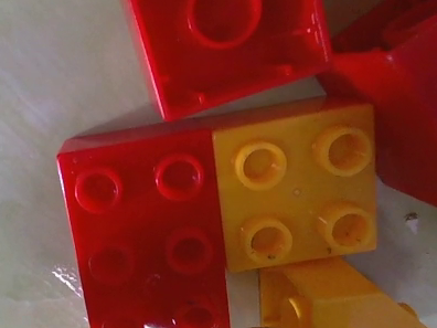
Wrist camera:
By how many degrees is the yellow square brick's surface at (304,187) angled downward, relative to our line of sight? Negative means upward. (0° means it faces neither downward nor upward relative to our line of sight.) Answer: 13
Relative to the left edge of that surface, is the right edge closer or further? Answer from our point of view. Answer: further
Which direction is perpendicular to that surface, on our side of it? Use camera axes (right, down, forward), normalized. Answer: [0.23, 0.16, -0.96]
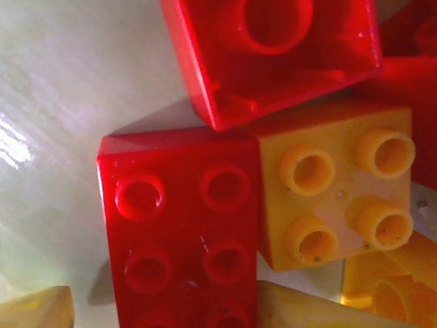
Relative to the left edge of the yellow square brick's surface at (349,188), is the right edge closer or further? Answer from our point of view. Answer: further
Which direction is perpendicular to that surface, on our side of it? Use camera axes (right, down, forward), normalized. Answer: [0.25, 0.24, -0.94]
